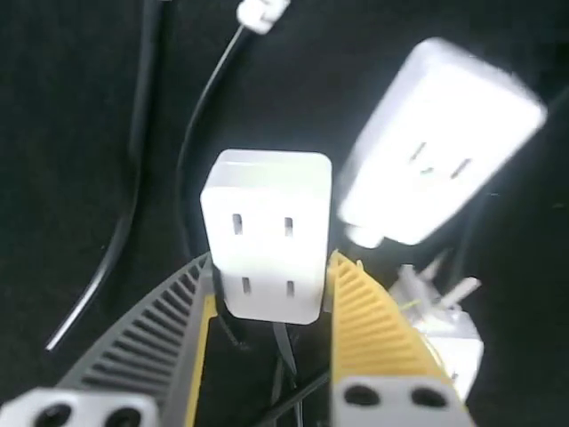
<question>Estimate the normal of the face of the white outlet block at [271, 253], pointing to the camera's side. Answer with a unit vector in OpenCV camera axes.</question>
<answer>(-0.14, 0.63, -0.76)</answer>
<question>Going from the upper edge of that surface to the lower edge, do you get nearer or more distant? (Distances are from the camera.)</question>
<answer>more distant</answer>
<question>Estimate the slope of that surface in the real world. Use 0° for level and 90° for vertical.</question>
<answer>8°</answer>
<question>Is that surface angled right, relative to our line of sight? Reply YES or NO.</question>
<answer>NO</answer>
